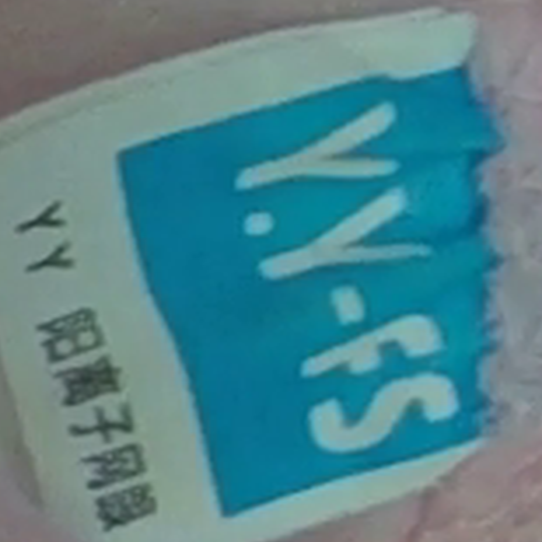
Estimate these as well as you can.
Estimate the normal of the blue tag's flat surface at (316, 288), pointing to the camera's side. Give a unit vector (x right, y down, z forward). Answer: x=0.28, y=0.18, z=-0.94
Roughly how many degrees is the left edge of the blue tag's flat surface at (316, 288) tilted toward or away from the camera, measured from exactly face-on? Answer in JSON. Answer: {"direction": "toward", "degrees": 17}
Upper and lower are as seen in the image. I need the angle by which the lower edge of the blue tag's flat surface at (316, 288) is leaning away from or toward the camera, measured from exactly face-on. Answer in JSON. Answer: {"direction": "away", "degrees": 11}
